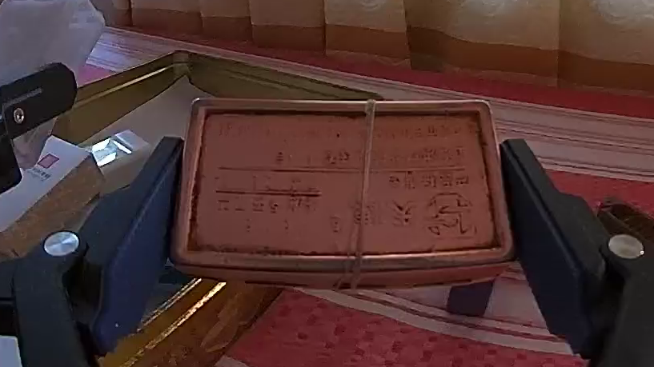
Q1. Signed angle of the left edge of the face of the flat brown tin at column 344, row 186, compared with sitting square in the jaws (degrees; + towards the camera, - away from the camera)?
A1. 1

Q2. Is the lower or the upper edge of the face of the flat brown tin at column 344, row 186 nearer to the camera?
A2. The lower edge

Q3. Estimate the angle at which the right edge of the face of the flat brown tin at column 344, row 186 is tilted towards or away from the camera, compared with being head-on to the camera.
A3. 2 deg away from the camera

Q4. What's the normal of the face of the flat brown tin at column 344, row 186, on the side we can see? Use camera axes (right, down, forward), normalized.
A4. (0.00, -0.36, -0.93)

